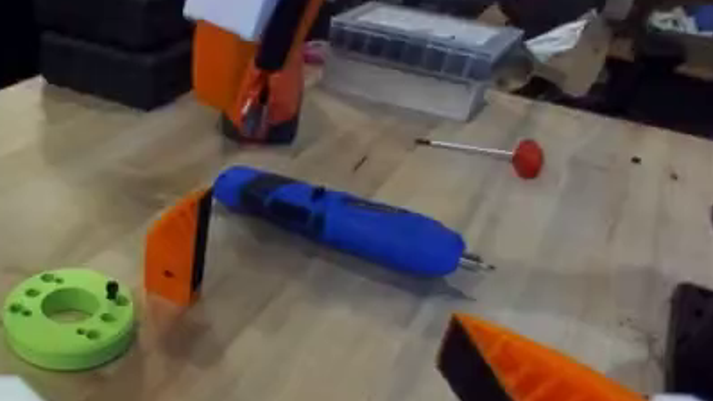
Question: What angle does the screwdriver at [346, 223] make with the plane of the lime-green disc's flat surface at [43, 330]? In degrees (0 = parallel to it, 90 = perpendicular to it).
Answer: 1 deg

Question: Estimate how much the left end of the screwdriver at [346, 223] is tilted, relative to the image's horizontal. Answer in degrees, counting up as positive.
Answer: 19

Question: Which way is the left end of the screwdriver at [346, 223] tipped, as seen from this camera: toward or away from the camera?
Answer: away from the camera

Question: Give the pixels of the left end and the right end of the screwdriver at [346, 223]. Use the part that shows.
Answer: [215, 178] and [491, 272]

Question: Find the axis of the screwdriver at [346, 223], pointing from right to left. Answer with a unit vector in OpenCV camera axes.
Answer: (-0.91, -0.33, 0.24)

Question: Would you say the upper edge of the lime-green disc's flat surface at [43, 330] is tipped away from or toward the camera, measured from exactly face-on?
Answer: away from the camera

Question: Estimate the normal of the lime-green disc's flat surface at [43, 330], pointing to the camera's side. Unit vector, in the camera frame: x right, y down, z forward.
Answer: (0.21, -0.86, -0.47)

